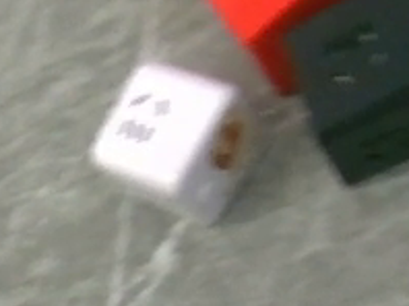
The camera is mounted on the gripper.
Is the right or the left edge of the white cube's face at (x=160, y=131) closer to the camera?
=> the right edge
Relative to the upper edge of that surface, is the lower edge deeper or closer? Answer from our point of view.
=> closer
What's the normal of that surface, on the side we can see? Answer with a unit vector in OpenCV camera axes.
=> x=-0.36, y=-0.40, z=-0.84
